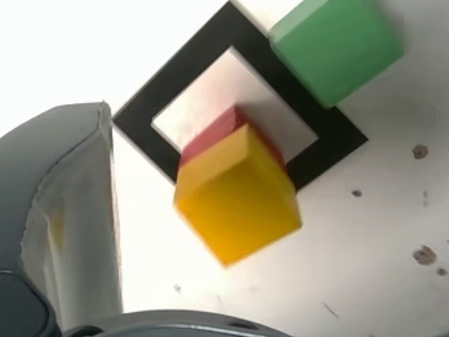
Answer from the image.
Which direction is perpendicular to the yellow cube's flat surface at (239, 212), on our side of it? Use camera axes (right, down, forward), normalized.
[-0.02, 0.39, -0.92]
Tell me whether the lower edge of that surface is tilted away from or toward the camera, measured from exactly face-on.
away
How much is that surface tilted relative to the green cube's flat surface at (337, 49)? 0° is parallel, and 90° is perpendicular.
1°
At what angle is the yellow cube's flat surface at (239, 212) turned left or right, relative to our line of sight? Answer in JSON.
{"direction": "none", "degrees": 0}
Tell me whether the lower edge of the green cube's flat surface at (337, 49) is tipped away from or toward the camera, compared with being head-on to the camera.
away
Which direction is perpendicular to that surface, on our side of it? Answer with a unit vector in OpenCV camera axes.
[-0.04, 0.39, -0.92]
